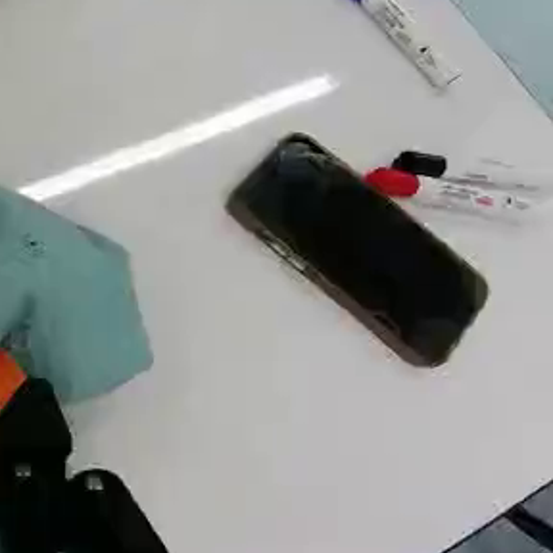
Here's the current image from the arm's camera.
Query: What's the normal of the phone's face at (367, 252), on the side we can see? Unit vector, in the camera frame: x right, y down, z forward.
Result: (0.53, -0.28, -0.80)
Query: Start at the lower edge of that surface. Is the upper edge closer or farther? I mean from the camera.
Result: Farther
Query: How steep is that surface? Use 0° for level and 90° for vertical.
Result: 1 deg
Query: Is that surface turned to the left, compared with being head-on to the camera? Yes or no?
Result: No
